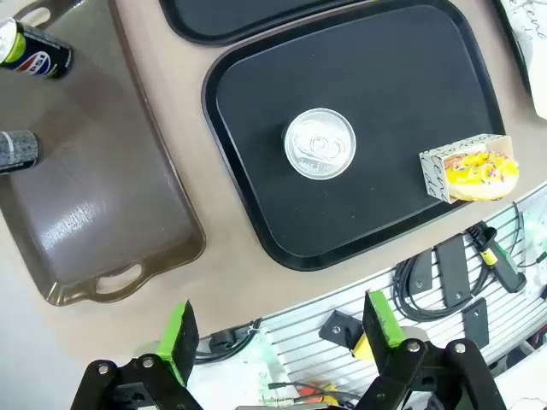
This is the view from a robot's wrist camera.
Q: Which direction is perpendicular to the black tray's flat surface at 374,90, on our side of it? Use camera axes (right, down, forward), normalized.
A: [0.01, 0.23, -0.97]
